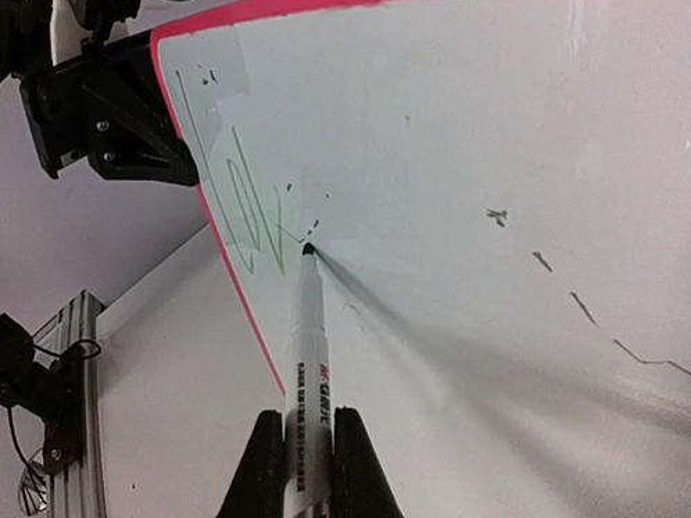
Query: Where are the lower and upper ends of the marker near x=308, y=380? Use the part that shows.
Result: x=307, y=517 and x=309, y=243
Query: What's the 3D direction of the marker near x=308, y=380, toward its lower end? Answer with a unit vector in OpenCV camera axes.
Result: [0.06, 0.59, -0.81]
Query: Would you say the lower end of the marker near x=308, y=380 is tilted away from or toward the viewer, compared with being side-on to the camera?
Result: Toward.
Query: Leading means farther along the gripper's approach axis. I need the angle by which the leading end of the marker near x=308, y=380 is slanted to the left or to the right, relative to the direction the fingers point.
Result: 0 deg.
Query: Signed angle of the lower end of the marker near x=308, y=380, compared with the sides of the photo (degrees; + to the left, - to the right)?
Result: 0
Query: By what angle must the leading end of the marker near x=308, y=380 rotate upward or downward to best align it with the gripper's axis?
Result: Turn it down by 1 deg.
